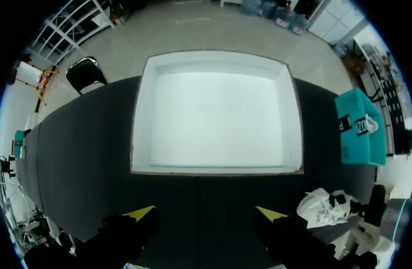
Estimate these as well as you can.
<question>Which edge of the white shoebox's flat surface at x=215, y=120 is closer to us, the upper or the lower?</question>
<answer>Lower</answer>
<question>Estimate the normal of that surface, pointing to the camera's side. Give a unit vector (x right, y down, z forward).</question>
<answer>x=0.00, y=-0.17, z=-0.98</answer>
